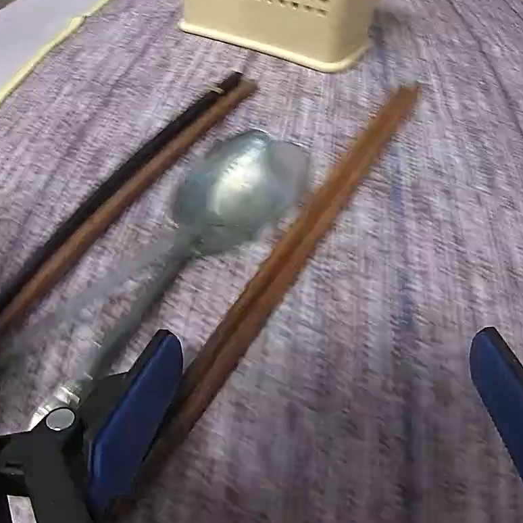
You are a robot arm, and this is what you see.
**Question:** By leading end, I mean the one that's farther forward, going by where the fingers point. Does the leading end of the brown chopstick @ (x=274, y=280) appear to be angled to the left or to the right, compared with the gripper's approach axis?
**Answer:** to the right

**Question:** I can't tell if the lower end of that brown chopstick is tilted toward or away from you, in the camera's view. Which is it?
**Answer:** toward me

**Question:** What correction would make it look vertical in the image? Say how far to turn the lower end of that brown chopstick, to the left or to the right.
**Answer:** turn it 35 deg to the right

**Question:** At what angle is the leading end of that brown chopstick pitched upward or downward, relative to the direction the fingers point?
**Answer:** 33 deg upward

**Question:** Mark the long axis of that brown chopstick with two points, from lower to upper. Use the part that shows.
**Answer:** (x=140, y=477) and (x=412, y=81)

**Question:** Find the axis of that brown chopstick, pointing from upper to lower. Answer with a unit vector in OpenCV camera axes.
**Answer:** x=-0.53, y=0.72, z=-0.46

